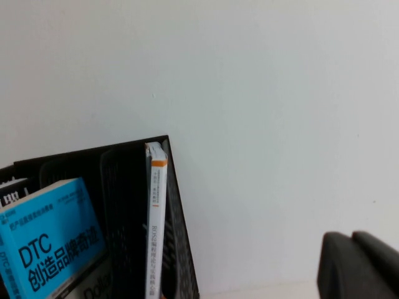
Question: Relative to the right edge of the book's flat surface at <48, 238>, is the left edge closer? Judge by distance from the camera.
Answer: Yes.

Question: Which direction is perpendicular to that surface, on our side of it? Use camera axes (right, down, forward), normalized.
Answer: [0.94, -0.25, -0.23]

